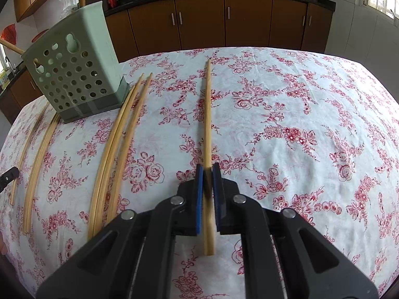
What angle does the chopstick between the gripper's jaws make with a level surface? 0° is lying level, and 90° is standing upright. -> 0 degrees
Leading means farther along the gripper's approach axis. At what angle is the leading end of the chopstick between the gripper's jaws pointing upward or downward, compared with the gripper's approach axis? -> 36 degrees upward
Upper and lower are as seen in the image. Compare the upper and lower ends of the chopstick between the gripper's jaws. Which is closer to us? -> the lower end
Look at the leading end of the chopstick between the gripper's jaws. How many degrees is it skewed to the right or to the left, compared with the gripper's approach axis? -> 0 degrees
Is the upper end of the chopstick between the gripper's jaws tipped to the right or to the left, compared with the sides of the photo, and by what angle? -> 0 degrees
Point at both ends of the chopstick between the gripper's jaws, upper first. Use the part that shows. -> (x=207, y=59) and (x=208, y=255)
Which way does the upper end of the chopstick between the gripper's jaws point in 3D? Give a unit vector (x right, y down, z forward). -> (0.03, -0.84, 0.54)
